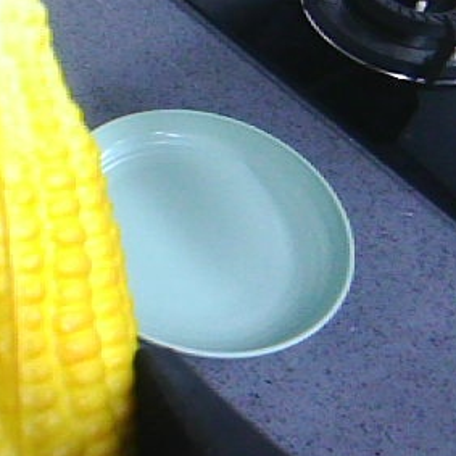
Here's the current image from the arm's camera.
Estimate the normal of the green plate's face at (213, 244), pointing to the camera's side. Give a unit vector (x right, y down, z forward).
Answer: [0.25, -0.57, -0.78]
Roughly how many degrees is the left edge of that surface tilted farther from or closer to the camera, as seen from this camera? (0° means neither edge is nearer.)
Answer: closer to the camera by 16°
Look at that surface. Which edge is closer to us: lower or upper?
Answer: the lower edge
